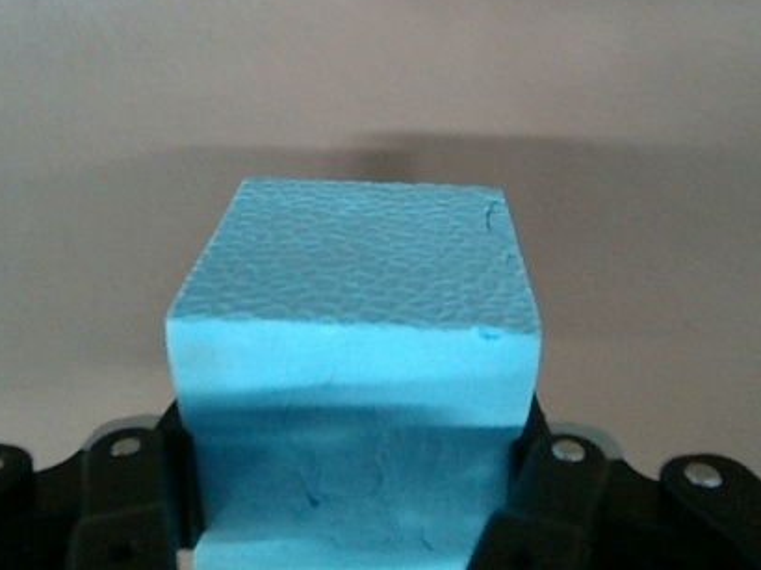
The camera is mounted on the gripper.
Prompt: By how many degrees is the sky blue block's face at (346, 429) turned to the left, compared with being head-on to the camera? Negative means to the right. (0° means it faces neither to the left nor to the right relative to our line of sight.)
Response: 4

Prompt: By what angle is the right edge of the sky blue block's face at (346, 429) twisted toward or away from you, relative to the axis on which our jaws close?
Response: Away by 1 deg

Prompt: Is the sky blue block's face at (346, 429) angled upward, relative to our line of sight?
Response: No

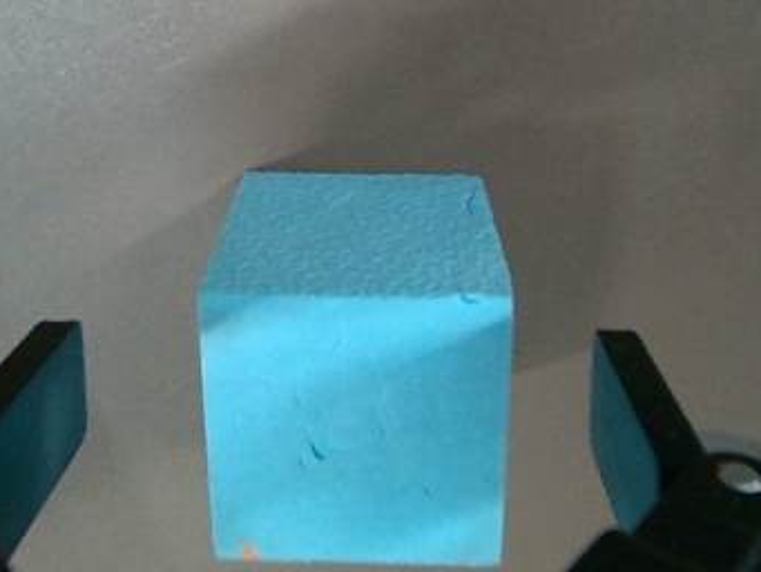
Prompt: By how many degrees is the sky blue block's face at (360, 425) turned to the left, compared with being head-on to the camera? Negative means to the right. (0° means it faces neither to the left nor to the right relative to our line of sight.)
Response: 4

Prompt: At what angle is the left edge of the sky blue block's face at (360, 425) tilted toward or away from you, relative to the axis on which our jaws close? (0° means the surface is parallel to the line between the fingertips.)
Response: Away by 1 deg

